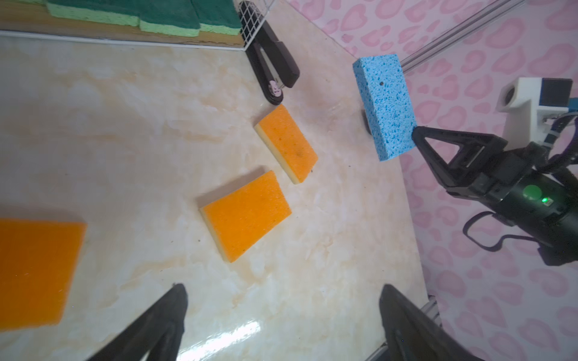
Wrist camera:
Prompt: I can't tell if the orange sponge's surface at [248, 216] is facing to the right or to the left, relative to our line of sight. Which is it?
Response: Right.

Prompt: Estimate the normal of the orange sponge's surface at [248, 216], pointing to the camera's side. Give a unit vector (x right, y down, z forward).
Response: (0.64, -0.22, -0.73)

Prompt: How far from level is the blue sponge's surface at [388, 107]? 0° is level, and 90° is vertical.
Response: 18 deg.

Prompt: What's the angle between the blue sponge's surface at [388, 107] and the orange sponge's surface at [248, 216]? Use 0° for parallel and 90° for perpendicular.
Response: 18 deg.

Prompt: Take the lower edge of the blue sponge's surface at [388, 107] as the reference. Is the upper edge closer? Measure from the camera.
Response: No.

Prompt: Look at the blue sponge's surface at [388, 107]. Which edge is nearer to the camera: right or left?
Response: Left.

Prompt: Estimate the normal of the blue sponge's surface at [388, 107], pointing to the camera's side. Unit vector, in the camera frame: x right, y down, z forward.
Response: (0.42, -0.10, -0.90)

